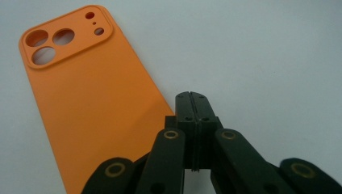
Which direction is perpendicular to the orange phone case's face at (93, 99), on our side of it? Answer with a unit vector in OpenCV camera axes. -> [-0.01, -0.34, -0.94]
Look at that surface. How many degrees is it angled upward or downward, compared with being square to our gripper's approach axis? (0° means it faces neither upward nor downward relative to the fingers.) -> Up by 38 deg
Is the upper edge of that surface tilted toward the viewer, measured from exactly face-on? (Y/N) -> N
